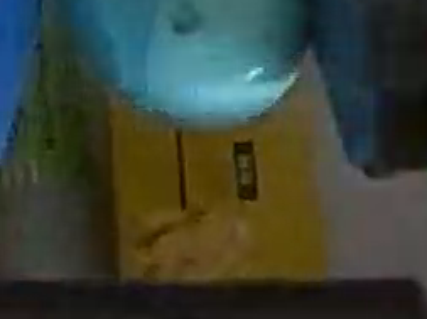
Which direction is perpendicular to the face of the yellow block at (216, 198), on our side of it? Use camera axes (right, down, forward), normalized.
(0.03, -0.23, -0.97)
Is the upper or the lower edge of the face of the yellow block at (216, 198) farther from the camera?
the upper edge
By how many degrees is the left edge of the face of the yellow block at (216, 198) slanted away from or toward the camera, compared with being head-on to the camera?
2 degrees toward the camera
